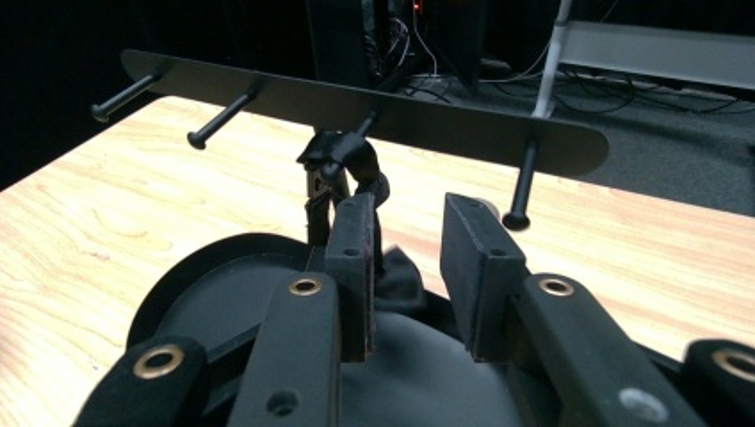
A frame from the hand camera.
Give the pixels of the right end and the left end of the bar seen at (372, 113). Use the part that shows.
(607, 157) and (121, 67)

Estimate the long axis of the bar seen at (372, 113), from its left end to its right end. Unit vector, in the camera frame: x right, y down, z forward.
(0.91, 0.25, -0.33)

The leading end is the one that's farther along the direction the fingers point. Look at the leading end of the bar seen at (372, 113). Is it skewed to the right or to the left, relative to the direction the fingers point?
Left

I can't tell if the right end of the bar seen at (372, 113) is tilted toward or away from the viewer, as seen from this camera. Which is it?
Toward

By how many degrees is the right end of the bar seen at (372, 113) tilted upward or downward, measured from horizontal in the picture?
Down by 10°

